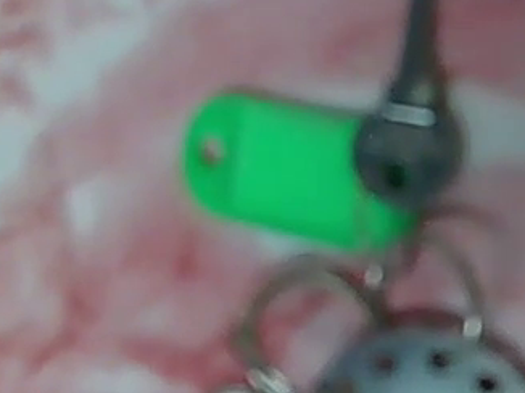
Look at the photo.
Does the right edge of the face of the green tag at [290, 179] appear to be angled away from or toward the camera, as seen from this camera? Toward the camera
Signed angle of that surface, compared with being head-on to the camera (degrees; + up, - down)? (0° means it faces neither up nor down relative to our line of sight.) -2
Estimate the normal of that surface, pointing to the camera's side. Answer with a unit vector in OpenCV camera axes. [-0.53, 0.04, -0.84]
